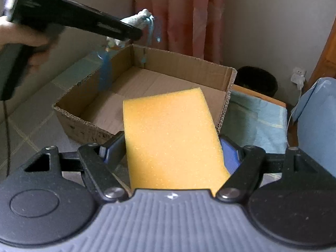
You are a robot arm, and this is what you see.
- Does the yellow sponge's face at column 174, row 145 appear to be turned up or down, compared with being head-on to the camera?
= Up
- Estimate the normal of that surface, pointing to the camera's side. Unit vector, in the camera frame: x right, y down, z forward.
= x=-0.06, y=-0.49, z=-0.87
